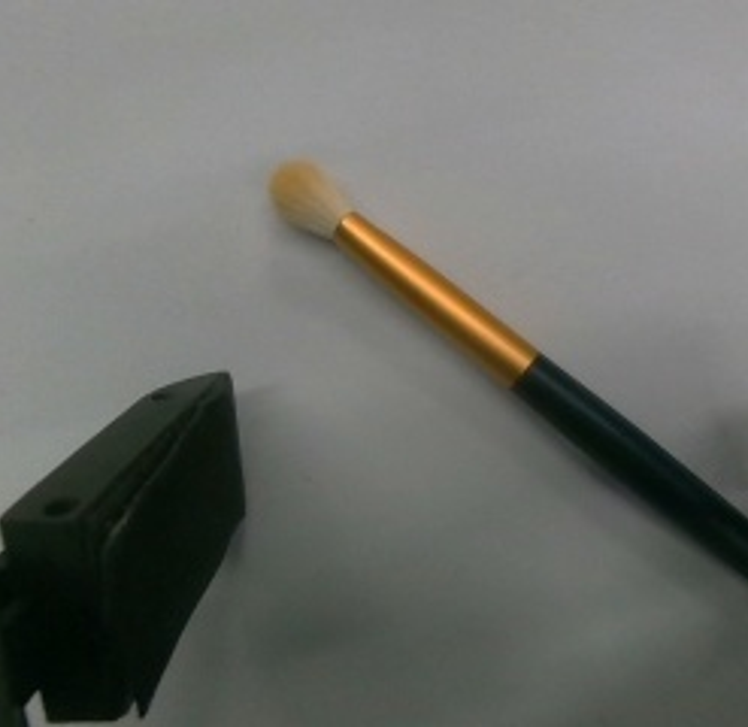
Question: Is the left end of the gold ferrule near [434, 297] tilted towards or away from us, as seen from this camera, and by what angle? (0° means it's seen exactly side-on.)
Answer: away from us by 7°

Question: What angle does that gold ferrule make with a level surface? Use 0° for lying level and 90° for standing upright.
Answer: 0°

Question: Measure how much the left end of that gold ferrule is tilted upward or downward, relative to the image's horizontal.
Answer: upward by 38°

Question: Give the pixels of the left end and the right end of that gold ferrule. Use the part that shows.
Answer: [340, 223] and [526, 369]

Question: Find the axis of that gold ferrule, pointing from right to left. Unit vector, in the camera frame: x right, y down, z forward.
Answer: [-0.77, -0.62, 0.13]

